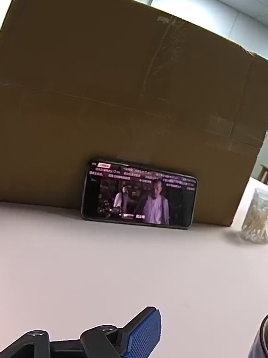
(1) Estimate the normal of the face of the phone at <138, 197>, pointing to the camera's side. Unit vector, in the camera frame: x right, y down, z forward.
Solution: (0.35, -0.01, -0.94)
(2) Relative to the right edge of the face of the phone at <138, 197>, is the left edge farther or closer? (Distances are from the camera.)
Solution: closer
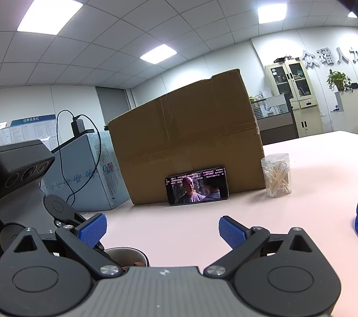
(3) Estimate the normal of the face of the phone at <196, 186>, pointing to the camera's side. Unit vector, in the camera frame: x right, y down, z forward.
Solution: (-0.45, -0.08, -0.89)
